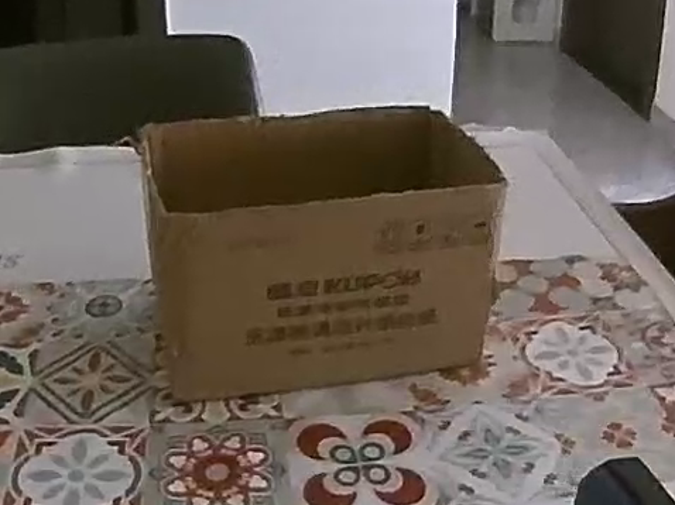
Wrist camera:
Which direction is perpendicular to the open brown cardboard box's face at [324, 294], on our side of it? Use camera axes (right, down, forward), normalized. [0.25, 0.52, -0.82]
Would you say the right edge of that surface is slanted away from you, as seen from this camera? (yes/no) yes
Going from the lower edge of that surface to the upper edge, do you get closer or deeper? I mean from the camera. closer
